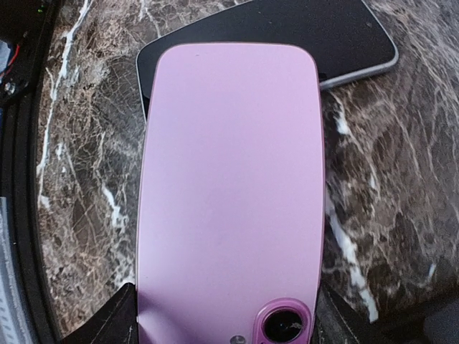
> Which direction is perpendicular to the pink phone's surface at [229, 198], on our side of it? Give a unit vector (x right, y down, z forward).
[-0.06, -0.17, -0.98]
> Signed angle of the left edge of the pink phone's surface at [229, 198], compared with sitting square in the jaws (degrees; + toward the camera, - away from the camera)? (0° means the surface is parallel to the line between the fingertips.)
-4
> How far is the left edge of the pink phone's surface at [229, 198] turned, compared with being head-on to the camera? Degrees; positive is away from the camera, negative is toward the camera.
3
